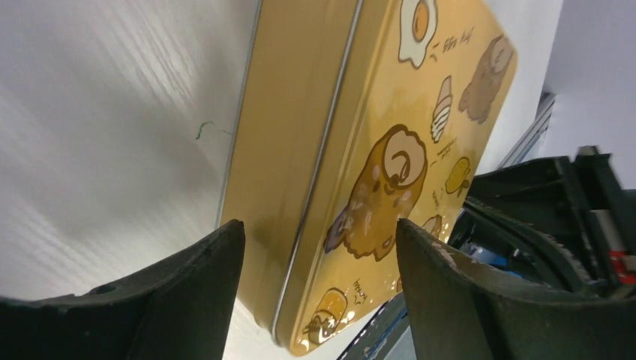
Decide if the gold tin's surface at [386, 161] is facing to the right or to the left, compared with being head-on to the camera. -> To the right.
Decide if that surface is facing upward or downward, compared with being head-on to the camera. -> Downward.
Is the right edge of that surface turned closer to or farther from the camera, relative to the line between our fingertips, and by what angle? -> Farther from the camera by 45°.
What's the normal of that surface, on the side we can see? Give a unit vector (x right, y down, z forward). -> [0.71, 0.38, -0.60]
